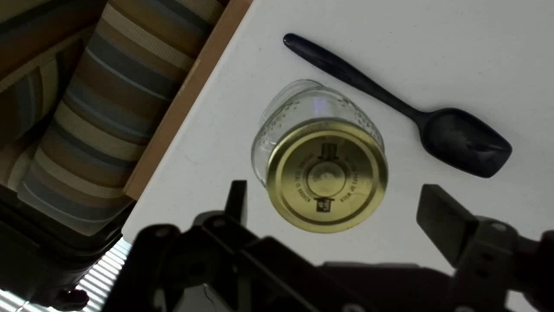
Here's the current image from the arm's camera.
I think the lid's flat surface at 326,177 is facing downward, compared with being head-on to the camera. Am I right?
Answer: yes
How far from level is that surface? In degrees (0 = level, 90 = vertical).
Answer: 1 degree
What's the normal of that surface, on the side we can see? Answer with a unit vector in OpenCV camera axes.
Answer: x=-0.03, y=0.28, z=-0.96
